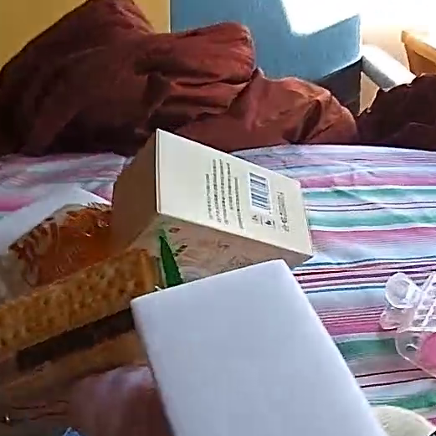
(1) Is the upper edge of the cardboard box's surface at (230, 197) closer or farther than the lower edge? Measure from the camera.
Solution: Farther.
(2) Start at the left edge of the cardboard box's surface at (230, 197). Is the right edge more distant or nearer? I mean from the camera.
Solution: More distant.
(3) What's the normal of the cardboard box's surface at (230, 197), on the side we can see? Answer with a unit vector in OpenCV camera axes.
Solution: (0.58, -0.47, -0.67)
